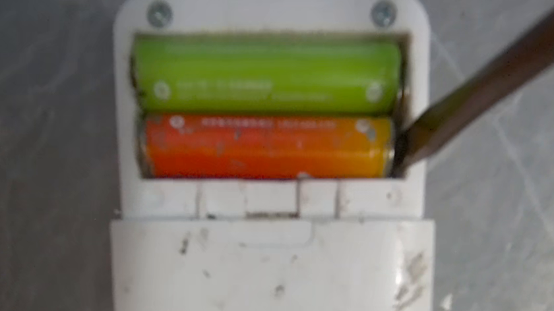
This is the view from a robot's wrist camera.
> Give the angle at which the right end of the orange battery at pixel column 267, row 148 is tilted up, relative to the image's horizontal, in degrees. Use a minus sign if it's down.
-1
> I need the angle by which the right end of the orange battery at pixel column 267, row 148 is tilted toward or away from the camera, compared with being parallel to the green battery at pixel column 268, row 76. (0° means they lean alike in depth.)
1° toward the camera
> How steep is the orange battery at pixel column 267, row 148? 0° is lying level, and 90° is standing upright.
5°
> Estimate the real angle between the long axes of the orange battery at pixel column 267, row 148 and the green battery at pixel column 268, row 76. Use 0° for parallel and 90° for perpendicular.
1°
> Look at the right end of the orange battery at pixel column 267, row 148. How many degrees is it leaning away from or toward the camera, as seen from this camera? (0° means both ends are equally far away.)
1° toward the camera
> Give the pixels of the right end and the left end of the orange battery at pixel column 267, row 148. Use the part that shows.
column 393, row 150 and column 140, row 146
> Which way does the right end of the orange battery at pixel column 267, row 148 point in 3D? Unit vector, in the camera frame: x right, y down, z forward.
x=1.00, y=0.01, z=0.00
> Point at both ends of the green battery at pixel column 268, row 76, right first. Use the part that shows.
column 402, row 77 and column 132, row 76
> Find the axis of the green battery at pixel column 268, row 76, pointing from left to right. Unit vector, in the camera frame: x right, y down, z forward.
x=1.00, y=0.00, z=0.01
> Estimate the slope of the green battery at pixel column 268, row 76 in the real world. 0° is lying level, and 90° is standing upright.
6°
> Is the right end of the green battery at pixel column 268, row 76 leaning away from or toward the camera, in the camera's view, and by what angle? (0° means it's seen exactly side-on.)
0°
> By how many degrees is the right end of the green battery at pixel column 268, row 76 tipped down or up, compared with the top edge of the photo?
0°
